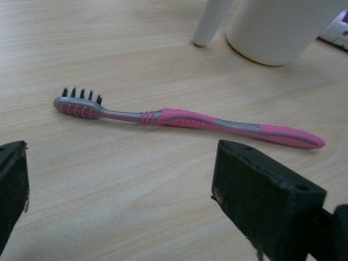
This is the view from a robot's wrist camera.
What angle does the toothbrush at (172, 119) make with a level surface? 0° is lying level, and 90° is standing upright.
0°

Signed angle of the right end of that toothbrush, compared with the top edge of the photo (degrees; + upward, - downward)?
-8

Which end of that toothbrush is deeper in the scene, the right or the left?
right

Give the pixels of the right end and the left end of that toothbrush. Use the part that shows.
(325, 139) and (53, 103)

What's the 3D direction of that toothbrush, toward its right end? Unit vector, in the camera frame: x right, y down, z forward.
[0.93, 0.13, 0.35]

